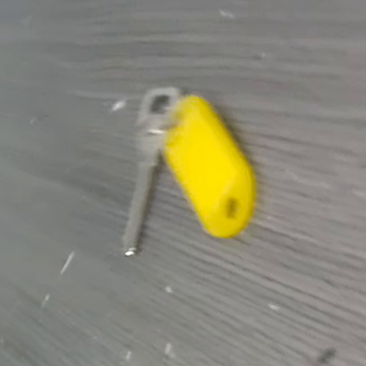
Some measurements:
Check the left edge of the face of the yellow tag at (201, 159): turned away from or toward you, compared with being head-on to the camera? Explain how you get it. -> Normal (right, down, forward): (-0.84, -0.22, -0.50)
Result: away from me
